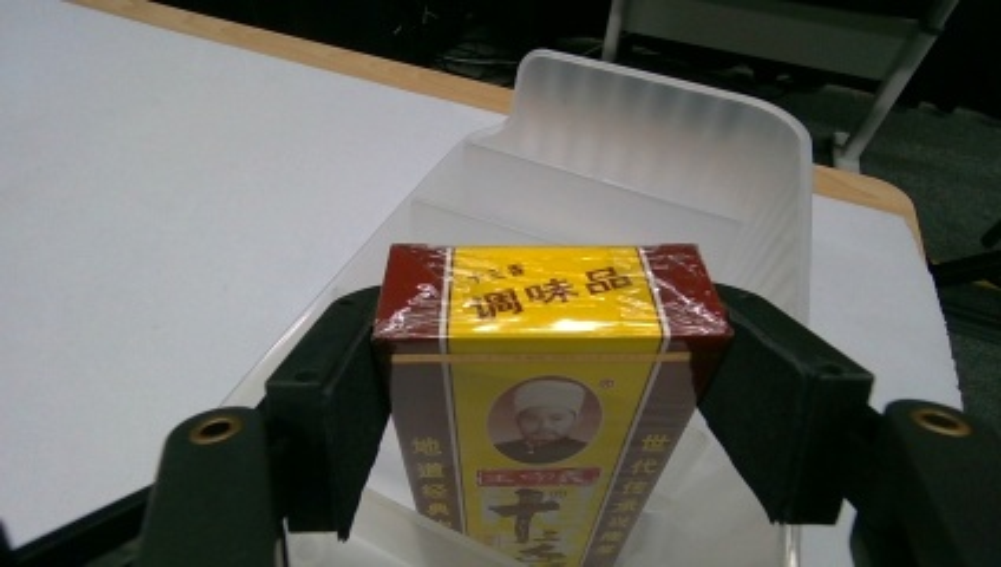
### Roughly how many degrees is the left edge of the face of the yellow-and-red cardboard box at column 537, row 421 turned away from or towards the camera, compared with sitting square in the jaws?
1° towards the camera

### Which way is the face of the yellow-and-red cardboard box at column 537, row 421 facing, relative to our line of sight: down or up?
Down

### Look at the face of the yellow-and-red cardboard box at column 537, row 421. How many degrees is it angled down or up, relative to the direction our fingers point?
24° down

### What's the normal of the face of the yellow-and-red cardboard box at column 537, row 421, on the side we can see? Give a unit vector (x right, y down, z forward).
[0.02, 0.66, -0.75]

